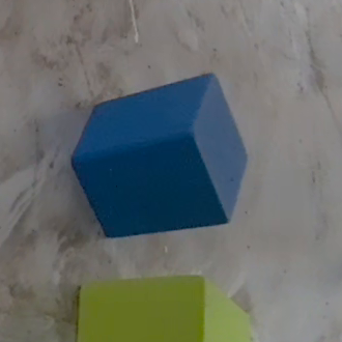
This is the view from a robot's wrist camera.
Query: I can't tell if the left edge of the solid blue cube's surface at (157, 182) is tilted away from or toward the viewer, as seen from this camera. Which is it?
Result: Away from the viewer
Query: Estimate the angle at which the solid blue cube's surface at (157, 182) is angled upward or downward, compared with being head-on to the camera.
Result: Downward by 35 degrees
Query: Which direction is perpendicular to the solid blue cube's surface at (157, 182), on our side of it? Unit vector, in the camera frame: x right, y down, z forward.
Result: x=-0.19, y=0.56, z=-0.81
